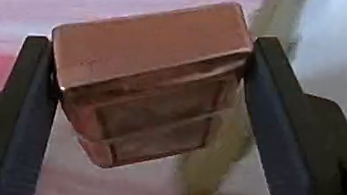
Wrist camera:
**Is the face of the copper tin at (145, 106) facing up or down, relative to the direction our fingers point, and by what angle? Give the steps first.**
Normal (right, down, forward): [0.26, 0.84, -0.47]
Fingers: [-0.04, -0.57, 0.82]
Result: 26 degrees down.

